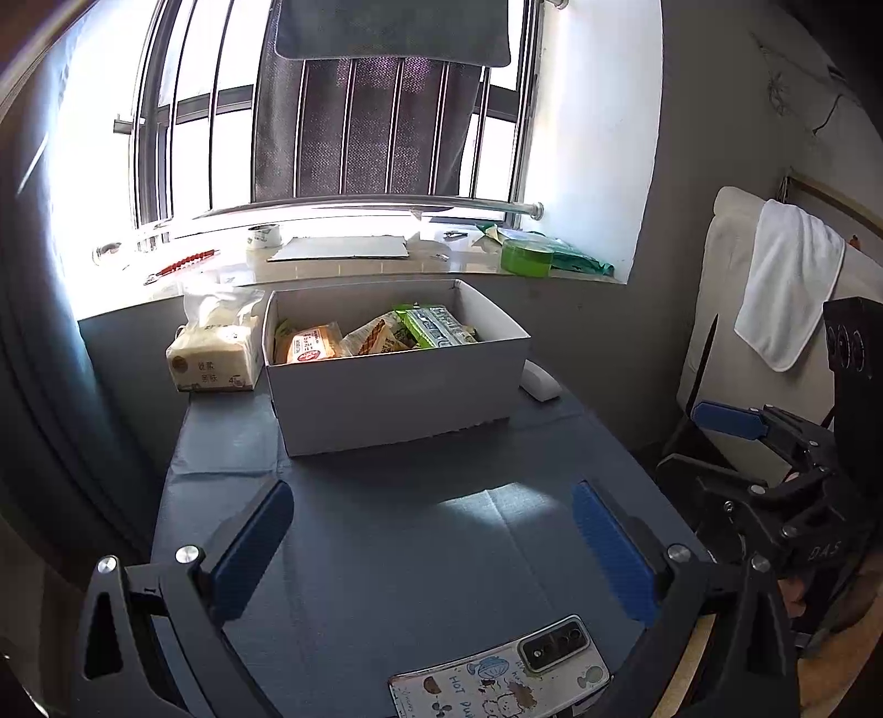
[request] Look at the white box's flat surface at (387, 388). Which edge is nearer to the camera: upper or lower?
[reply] Upper
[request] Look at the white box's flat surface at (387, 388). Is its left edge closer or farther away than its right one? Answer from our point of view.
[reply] Closer
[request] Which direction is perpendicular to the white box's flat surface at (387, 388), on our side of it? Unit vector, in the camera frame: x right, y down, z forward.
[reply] [0.36, 0.50, -0.78]
